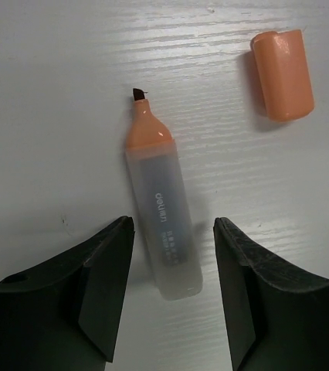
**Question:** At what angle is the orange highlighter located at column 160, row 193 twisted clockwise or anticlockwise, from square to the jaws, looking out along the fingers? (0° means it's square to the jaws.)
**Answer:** 13 degrees anticlockwise

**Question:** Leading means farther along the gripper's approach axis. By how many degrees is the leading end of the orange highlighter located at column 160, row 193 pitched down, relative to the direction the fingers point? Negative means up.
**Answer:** -50

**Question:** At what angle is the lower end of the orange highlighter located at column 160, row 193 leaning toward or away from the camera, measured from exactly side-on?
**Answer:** 12 degrees away from the camera

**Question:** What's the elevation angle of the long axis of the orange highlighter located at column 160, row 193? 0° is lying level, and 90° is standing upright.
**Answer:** 0 degrees

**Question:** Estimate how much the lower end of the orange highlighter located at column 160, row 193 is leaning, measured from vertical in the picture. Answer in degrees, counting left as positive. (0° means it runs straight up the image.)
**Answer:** -12

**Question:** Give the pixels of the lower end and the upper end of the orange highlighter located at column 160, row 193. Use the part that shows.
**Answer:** column 182, row 298 and column 138, row 88

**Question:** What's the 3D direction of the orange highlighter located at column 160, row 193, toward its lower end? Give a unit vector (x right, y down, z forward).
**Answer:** [0.20, 0.97, 0.17]

